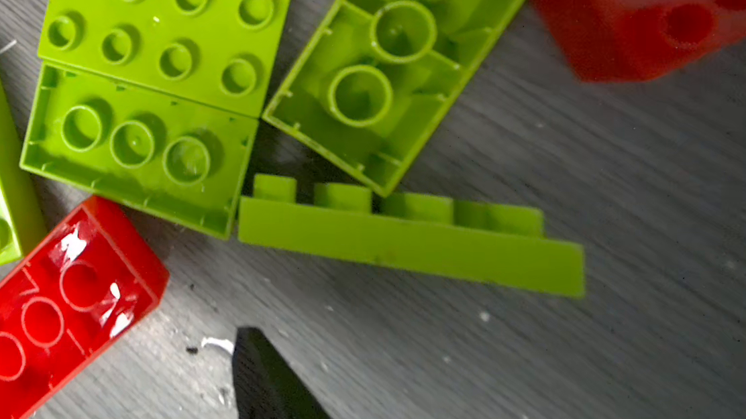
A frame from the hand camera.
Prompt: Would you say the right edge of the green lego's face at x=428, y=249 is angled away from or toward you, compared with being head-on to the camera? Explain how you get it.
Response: Normal (right, down, forward): (0.24, 0.16, -0.96)
Result: away

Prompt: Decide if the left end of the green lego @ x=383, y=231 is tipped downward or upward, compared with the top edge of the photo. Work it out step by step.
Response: Ends: left x=239, y=210; right x=583, y=261
Result: up

